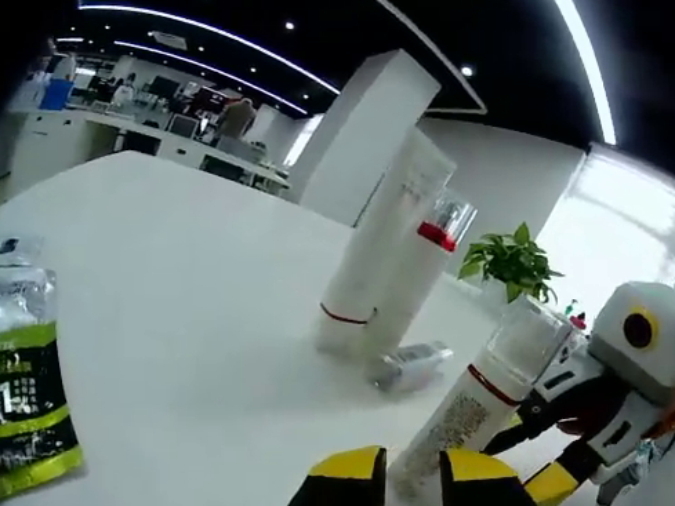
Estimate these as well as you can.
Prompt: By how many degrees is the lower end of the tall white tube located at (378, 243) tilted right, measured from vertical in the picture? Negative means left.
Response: -27

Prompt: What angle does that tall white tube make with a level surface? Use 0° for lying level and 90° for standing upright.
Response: 87 degrees

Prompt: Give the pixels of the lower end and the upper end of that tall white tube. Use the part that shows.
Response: (327, 352) and (435, 138)

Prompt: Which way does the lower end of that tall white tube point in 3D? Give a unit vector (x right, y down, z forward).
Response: [-0.41, 0.90, 0.17]

